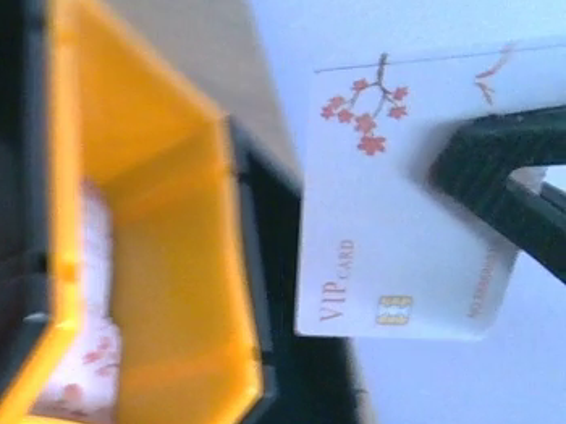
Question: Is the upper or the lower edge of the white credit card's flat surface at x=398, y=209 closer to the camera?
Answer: upper

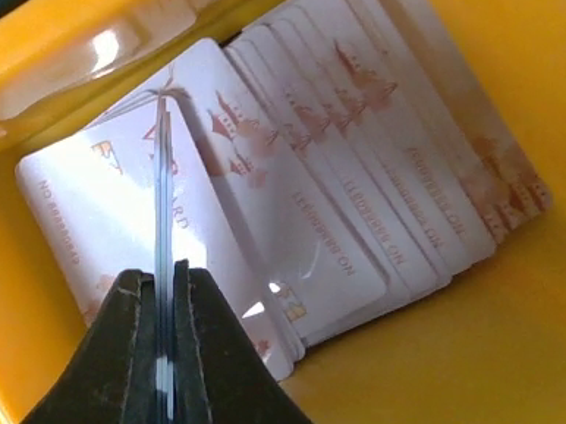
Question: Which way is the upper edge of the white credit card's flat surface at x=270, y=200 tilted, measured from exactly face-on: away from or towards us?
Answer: towards

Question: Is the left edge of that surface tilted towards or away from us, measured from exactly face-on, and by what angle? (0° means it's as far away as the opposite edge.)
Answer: 0°

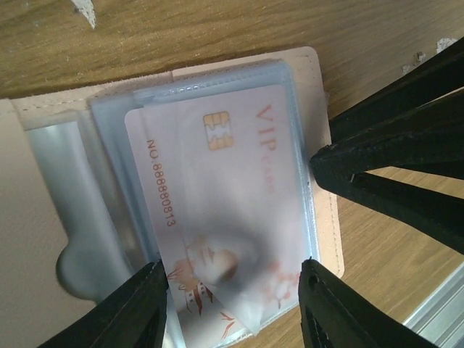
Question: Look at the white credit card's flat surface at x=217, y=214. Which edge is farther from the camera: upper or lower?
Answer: lower

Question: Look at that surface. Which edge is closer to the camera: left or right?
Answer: left

